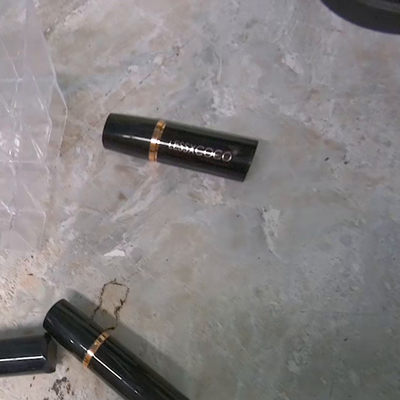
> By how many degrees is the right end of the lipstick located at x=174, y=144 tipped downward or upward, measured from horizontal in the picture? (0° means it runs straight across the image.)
13 degrees downward
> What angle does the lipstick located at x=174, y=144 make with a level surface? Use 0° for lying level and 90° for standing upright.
4 degrees
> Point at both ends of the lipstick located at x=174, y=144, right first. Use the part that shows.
x=251, y=163 and x=103, y=127
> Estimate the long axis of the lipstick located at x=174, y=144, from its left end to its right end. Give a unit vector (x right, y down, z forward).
(0.95, 0.31, -0.06)
